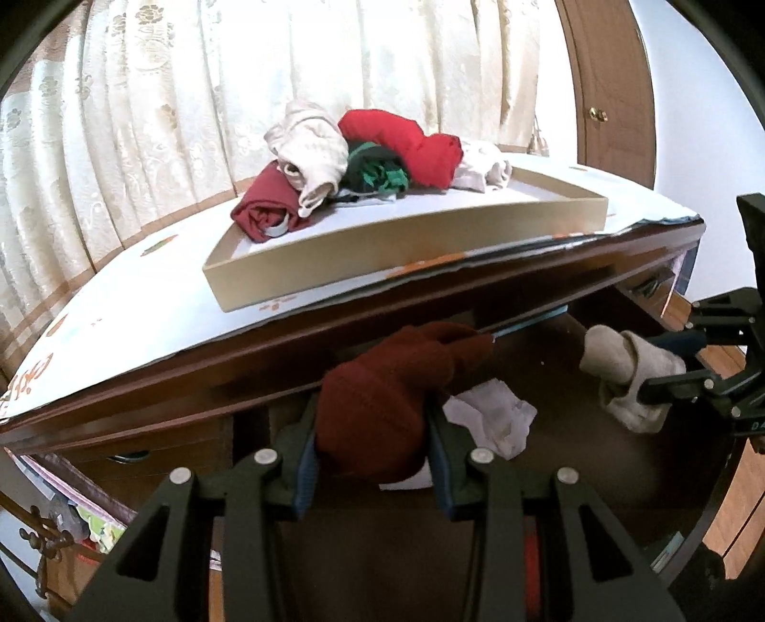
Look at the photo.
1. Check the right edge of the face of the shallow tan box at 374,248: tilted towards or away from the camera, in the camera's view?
Away from the camera
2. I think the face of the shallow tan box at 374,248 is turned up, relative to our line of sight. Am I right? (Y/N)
N
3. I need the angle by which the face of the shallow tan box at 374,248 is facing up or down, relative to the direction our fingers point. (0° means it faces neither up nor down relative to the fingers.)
17° down
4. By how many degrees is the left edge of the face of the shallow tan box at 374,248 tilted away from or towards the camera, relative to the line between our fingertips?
11° towards the camera
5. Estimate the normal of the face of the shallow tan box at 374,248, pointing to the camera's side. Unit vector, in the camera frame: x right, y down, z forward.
(0.23, 0.48, -0.85)
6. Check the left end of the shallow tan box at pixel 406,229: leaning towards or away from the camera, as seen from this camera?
Towards the camera
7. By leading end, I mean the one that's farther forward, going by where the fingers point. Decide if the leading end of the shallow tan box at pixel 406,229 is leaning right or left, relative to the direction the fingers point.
Right
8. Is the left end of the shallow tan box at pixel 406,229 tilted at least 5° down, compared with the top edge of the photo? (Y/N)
Y
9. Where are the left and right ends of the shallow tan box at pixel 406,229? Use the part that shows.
210,294 and 606,194
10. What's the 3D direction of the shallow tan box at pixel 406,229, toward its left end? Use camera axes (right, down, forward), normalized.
(-0.90, 0.33, -0.28)
